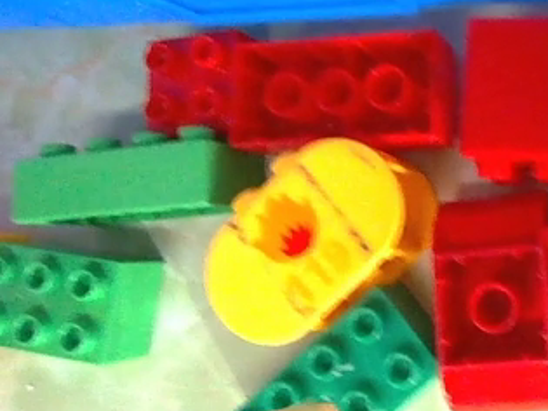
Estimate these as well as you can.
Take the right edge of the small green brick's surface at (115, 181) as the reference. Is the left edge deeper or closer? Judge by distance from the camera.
Deeper
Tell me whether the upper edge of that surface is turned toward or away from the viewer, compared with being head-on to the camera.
Away
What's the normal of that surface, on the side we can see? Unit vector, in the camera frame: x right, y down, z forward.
x=-0.52, y=-0.07, z=-0.85
